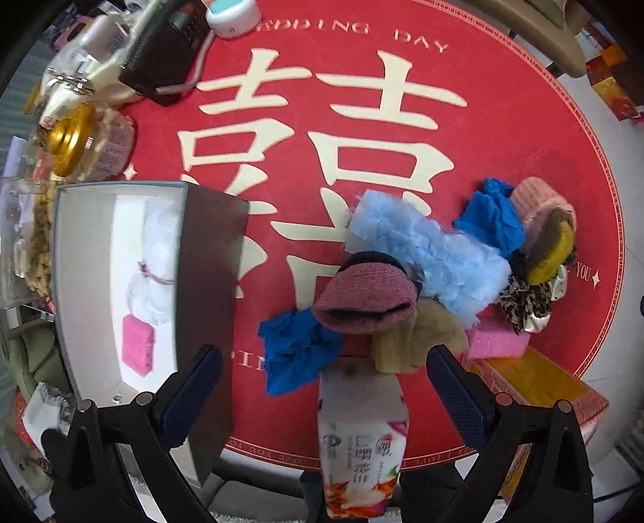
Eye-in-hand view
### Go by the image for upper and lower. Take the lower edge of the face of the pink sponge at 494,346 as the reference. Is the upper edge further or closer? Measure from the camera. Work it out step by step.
Normal (right, down, forward): [-0.09, 0.09, -0.99]
Result: closer

